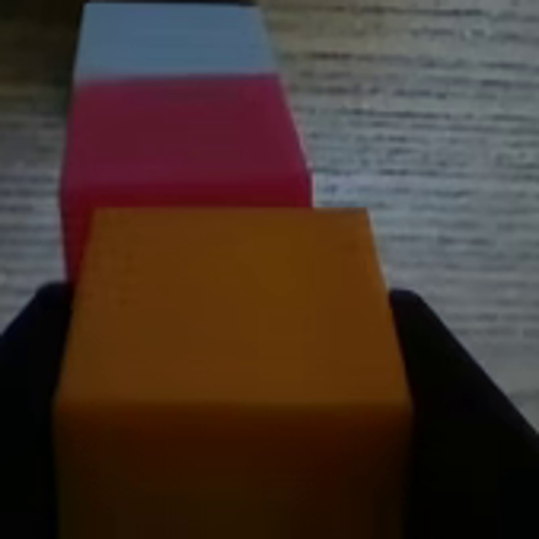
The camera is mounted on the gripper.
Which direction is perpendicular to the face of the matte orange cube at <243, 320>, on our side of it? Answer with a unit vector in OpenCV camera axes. [0.05, -0.74, -0.67]
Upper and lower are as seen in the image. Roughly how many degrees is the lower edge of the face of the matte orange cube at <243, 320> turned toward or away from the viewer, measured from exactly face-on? 46 deg toward
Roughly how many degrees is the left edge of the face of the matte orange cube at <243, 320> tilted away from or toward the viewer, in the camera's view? 3 deg toward
